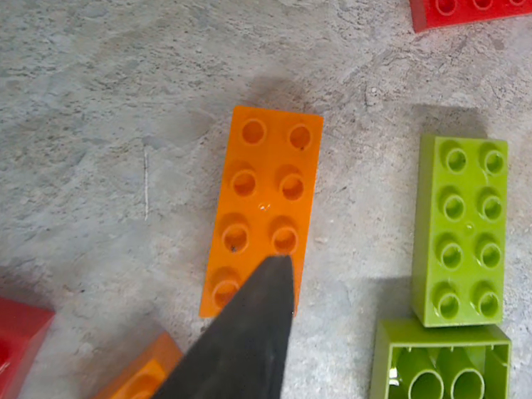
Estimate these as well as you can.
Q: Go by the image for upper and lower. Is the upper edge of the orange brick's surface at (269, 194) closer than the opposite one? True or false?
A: true
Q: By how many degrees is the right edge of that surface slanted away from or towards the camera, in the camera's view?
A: 1° away
